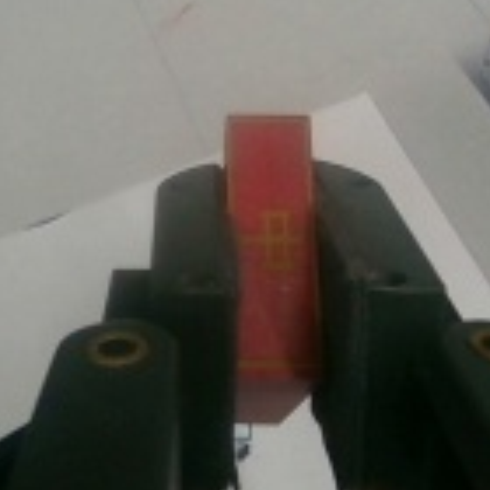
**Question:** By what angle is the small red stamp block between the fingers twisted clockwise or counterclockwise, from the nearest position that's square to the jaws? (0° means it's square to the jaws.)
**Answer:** 0°

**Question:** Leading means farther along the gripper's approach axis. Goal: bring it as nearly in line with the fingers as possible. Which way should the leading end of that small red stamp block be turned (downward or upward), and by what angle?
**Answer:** Turn it 47° down

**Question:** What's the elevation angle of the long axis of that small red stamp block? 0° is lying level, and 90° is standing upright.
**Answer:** 4°

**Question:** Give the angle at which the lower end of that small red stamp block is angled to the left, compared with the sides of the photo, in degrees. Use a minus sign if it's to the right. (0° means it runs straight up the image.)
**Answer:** -2

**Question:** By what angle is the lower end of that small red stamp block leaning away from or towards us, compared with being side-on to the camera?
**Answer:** 21° towards

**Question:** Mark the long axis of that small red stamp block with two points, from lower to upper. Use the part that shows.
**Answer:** (282, 422) and (270, 116)

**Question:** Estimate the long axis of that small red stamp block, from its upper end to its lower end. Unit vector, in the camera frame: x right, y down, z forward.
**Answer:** (0.02, 0.93, -0.37)

